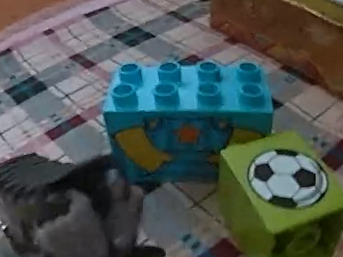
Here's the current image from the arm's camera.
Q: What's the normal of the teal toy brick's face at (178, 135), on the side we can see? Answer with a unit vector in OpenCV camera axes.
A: (-0.07, 0.63, -0.77)
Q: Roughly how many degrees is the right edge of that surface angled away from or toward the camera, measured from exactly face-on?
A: 4 degrees toward
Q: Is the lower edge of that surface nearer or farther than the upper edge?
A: Farther
